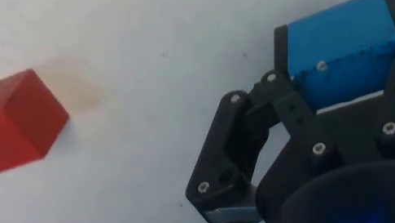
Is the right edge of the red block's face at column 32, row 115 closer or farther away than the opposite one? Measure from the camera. farther away
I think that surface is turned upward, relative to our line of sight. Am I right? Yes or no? yes
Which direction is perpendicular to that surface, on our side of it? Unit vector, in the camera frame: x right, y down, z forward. (0.88, -0.29, -0.38)
